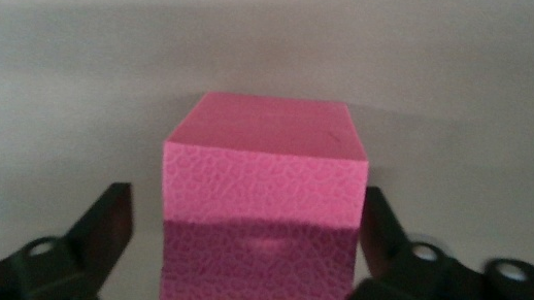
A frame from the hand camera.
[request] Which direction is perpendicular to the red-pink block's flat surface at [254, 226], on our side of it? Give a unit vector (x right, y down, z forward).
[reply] (-0.09, 0.43, -0.90)
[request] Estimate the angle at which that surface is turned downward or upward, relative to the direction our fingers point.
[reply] 7° down
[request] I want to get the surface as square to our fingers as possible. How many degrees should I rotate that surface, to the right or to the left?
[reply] turn it 5° right
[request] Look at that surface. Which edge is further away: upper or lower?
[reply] lower
